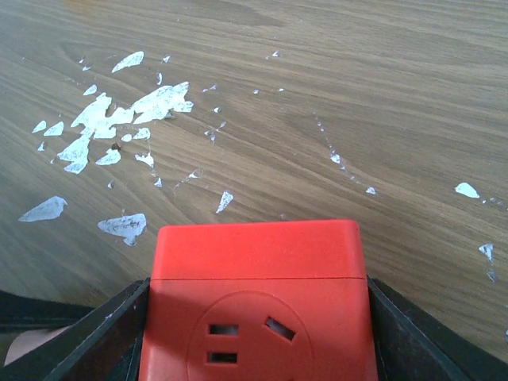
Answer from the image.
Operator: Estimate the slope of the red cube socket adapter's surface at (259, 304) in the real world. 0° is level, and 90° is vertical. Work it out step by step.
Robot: Normal (right, down, forward): [-0.15, -0.41, -0.90]
Up: [-0.28, -0.37, -0.89]
Result: 8 degrees
